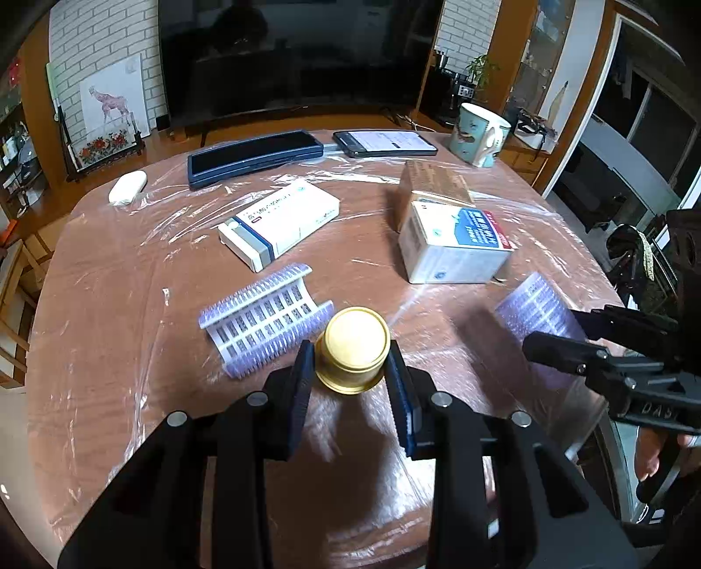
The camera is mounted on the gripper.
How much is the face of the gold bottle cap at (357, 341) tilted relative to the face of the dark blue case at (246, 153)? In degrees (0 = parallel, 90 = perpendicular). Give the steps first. Normal (right, down, forward): [0.11, -0.53, -0.84]
Other normal: [0.12, -0.59, -0.80]
Result: 4°
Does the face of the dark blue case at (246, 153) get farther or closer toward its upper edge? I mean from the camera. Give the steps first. Normal (right, down, forward): [0.12, -0.59, -0.80]
Result: Farther
